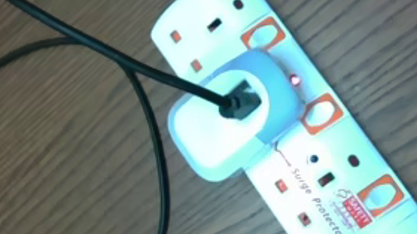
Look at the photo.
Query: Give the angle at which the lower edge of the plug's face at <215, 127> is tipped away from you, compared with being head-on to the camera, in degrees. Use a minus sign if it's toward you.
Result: -3
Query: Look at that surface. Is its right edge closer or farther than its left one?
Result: closer
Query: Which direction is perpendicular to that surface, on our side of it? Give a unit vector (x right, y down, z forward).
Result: x=-0.38, y=-0.06, z=-0.92
